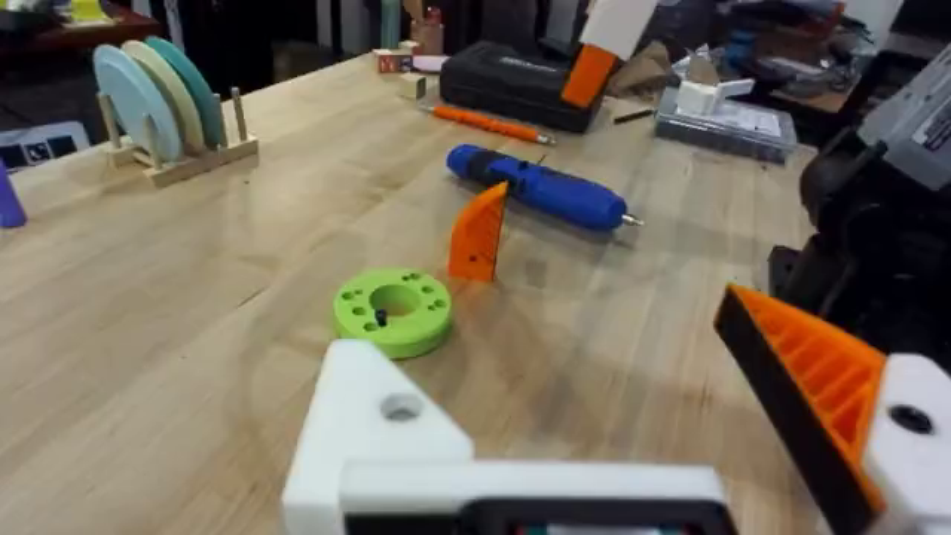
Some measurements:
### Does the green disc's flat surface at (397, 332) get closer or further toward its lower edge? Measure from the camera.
Closer.

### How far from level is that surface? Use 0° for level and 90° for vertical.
0°.

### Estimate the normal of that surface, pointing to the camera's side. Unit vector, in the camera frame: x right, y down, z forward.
[0.11, -0.81, -0.58]

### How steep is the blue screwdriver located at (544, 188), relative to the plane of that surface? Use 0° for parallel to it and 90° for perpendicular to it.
0°.

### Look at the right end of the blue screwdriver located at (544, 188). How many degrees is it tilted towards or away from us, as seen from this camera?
Towards us by 22°.

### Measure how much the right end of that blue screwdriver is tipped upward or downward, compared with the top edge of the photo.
Downward by 22°.

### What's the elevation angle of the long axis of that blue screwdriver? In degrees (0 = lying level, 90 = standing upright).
0°.

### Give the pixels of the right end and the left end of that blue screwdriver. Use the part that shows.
(641, 228) and (450, 149)

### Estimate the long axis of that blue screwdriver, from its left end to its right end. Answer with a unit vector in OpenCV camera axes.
[0.81, 0.42, -0.42]

